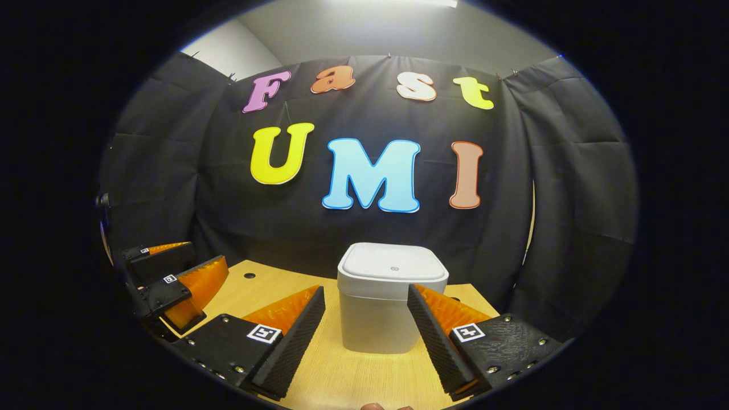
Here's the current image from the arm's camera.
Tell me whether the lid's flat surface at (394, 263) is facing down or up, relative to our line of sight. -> up
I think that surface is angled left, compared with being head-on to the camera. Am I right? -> no
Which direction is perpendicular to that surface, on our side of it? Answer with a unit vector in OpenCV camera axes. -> [0.07, -0.99, -0.09]
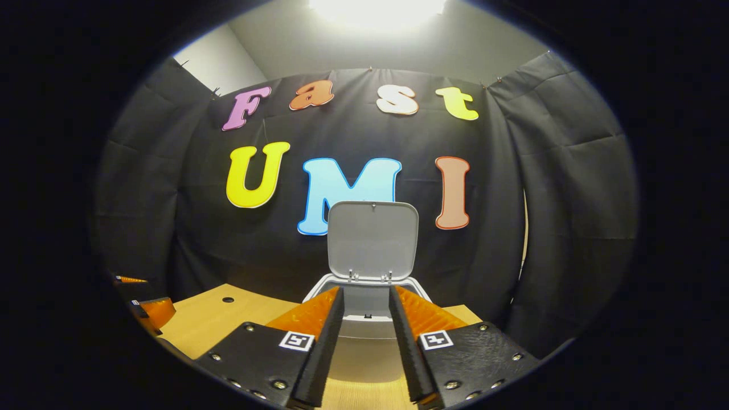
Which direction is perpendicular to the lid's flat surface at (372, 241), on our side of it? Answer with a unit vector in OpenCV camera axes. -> [-0.03, 0.08, -1.00]
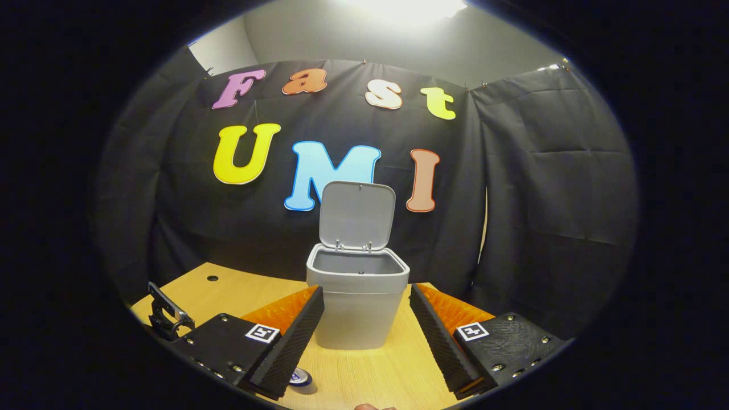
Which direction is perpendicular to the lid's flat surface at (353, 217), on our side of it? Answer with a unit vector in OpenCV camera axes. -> [0.15, 0.18, -0.97]
